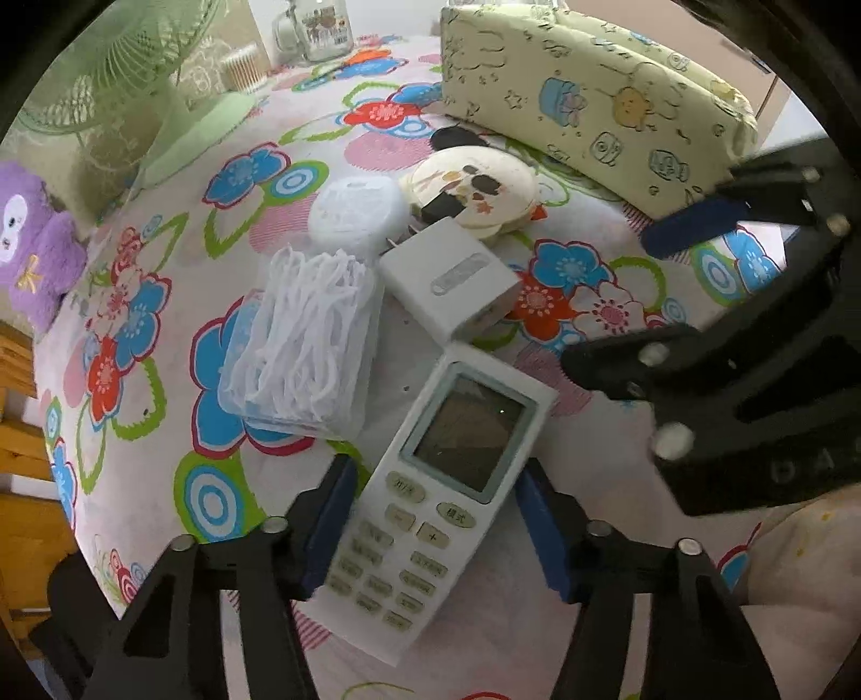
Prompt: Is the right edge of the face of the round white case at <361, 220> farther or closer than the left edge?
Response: closer

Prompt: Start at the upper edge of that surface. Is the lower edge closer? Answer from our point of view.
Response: yes

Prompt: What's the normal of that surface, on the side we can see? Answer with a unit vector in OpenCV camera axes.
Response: x=-0.14, y=-0.10, z=-0.99

